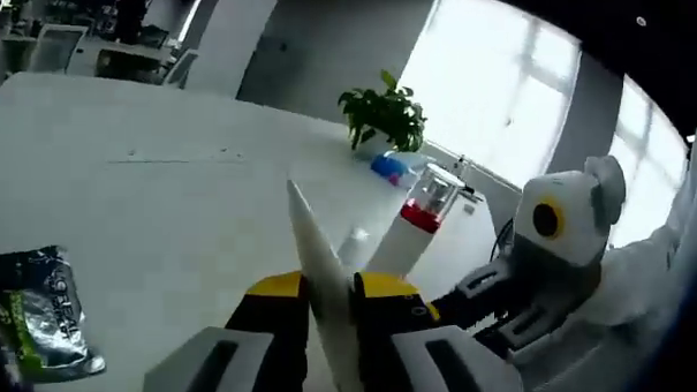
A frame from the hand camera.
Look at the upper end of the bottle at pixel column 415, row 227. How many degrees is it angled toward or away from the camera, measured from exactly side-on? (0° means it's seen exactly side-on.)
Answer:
14 degrees toward.
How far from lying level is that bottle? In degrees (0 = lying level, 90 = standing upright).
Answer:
83 degrees.
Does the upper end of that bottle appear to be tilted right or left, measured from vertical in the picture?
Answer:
Right.
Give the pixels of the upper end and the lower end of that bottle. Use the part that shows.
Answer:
column 447, row 171 and column 378, row 280
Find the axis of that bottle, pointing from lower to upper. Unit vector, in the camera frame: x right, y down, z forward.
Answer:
x=0.47, y=-0.85, z=-0.25
